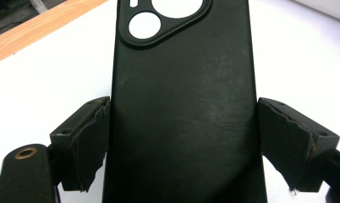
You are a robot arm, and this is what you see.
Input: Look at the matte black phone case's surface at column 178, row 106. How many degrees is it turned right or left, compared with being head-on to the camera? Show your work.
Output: Normal (right, down, forward): (0.05, -0.18, -0.98)
Result: 5 degrees right
